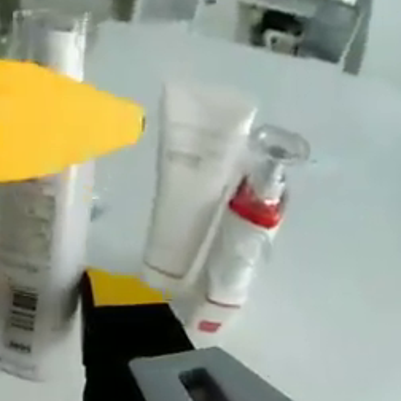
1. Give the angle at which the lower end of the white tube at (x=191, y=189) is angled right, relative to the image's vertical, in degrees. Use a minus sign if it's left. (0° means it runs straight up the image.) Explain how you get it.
Ends: lower (x=160, y=289); upper (x=212, y=86)
Result: -14
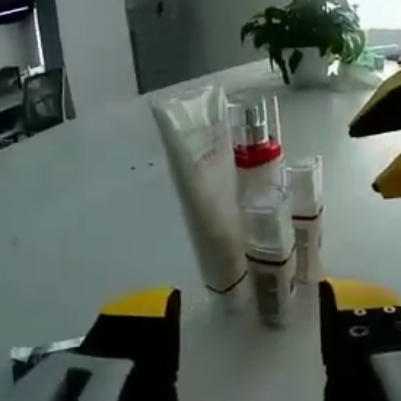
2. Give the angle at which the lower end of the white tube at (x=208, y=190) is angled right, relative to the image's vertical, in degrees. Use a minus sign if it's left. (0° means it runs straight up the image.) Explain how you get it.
Ends: lower (x=229, y=291); upper (x=190, y=88)
Result: 11
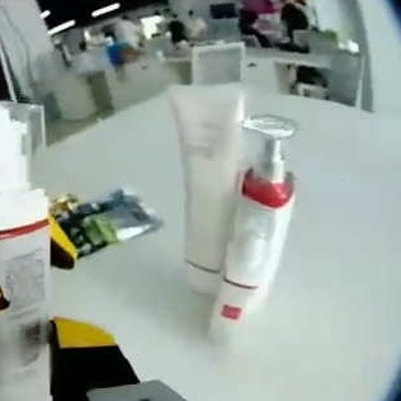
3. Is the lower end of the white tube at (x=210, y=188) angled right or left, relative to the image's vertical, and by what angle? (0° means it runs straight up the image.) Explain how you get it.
Ends: lower (x=195, y=291); upper (x=205, y=85)
Result: 3 degrees left.
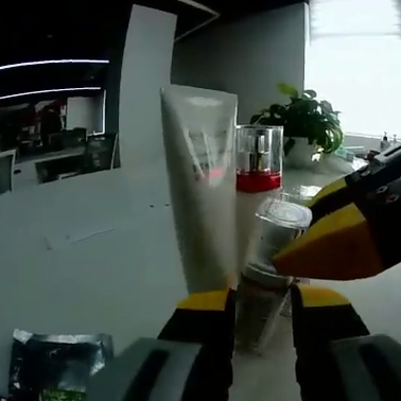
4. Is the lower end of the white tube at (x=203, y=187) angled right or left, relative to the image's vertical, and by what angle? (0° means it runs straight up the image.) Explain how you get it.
Ends: lower (x=216, y=289); upper (x=199, y=84)
Result: 5 degrees right.
